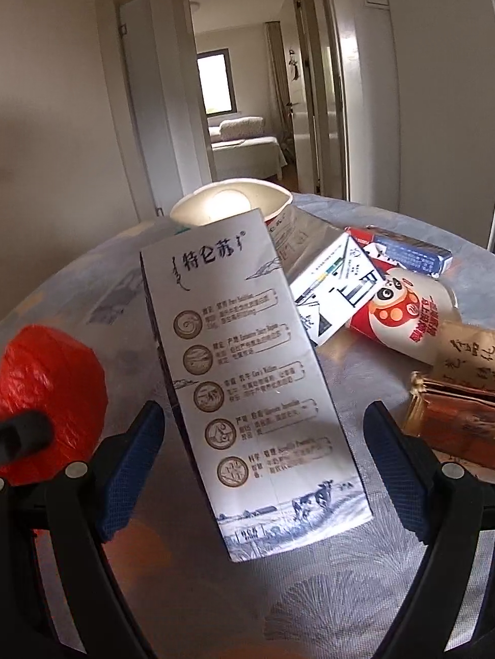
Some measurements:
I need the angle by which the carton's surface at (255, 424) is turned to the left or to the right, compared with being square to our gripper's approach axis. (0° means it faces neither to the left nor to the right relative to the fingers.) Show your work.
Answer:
Normal (right, down, forward): [-0.14, -0.25, -0.96]
Fingers: [0.06, -0.26, 0.96]
Result: to the left by 6 degrees
